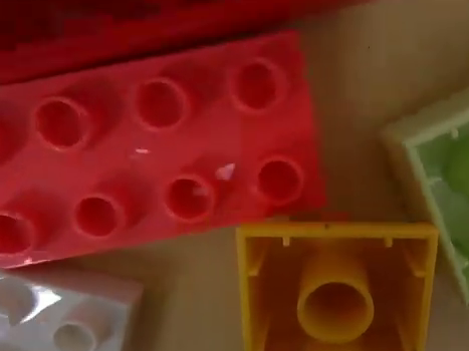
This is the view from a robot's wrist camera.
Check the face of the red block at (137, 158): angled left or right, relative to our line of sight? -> left
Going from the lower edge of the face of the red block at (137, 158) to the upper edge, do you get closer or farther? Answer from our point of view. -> closer
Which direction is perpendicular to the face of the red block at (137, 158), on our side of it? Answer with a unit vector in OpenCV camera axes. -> [-0.15, 0.20, -0.97]
